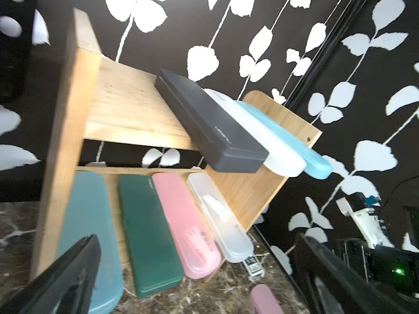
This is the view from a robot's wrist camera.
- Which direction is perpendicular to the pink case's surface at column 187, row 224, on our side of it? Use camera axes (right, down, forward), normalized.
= [0.44, -0.77, -0.46]
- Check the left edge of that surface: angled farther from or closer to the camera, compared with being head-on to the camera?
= closer
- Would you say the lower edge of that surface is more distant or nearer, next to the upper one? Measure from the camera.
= nearer
